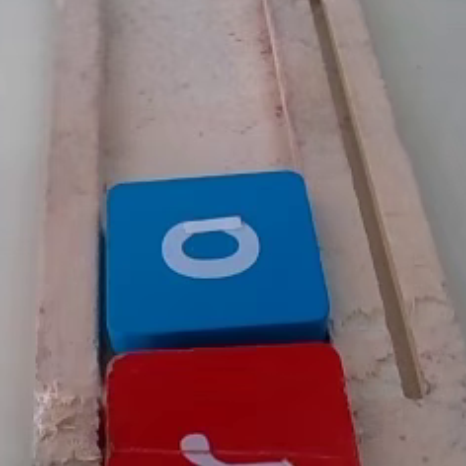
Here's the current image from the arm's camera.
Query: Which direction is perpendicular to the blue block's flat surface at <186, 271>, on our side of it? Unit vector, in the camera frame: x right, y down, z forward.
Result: x=-0.03, y=-0.81, z=-0.59
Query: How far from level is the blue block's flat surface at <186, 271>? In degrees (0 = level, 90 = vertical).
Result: 9°.
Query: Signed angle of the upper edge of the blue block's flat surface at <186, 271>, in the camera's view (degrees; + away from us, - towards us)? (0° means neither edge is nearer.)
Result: 51
